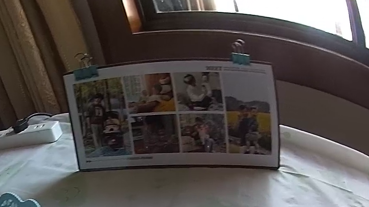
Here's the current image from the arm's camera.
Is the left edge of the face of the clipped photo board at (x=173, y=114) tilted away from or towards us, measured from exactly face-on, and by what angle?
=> 3 degrees towards us
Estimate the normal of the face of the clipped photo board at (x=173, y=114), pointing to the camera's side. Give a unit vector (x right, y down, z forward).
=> [0.09, -0.03, -1.00]
